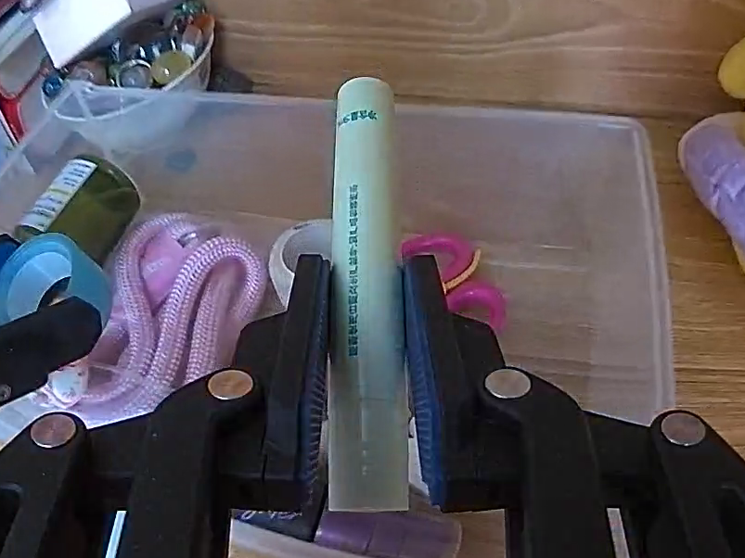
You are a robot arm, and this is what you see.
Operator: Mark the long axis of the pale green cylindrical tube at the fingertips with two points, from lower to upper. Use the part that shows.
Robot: (369, 513) and (363, 77)
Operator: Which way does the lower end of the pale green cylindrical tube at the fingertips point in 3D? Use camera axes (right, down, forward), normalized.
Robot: [0.02, 0.93, -0.37]
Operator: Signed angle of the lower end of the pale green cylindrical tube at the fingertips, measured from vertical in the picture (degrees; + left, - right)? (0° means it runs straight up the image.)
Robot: -1
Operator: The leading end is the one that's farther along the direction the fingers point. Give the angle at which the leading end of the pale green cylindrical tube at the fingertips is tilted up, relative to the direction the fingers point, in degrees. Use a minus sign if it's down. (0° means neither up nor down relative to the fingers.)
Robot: 39
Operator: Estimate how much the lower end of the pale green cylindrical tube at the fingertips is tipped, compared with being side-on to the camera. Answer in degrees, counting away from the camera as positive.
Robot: -24
